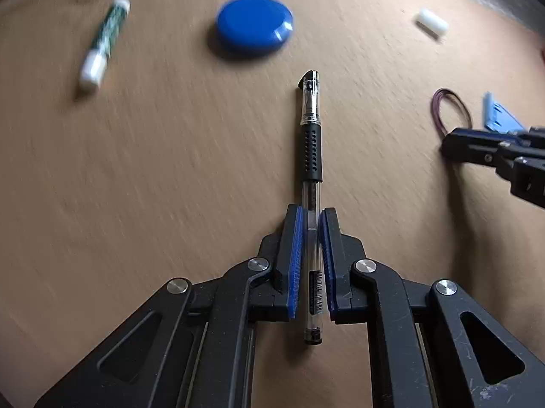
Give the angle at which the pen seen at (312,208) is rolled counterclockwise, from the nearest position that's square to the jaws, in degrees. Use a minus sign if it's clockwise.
1
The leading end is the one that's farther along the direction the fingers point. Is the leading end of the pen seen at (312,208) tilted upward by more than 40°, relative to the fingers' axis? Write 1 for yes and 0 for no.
1
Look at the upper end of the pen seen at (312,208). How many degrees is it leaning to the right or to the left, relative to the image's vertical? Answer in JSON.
{"direction": "left", "degrees": 1}
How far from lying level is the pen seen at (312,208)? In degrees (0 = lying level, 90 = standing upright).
2°
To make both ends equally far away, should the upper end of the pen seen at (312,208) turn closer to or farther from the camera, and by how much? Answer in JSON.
{"turn": "closer", "degrees": 7}
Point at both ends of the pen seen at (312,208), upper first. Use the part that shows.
(309,70) and (314,344)
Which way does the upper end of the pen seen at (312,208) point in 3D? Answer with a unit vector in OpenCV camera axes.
(0.01, -0.99, 0.11)
